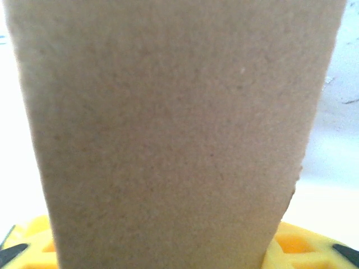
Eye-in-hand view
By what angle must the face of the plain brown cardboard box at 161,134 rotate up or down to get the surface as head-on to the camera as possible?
turn it up by 16 degrees
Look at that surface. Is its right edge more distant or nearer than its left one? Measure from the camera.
more distant
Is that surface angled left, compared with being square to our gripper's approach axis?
no
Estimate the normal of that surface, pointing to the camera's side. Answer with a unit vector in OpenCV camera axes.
[0.23, 0.27, -0.93]
